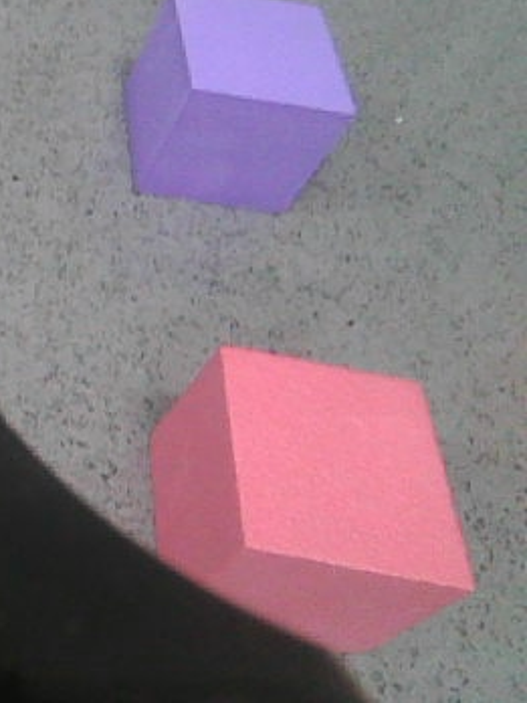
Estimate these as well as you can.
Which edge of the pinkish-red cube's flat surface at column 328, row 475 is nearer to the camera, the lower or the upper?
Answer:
Lower.
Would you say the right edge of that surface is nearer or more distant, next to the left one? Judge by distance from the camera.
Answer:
More distant.
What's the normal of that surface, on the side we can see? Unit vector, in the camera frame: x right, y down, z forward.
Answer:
(0.41, -0.52, -0.75)
